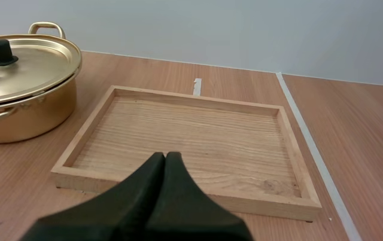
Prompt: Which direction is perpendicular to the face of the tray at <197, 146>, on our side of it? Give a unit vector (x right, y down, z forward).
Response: [0.08, -0.75, -0.66]

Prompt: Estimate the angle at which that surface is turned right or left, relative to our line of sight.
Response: 8° right

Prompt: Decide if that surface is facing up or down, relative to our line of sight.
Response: up

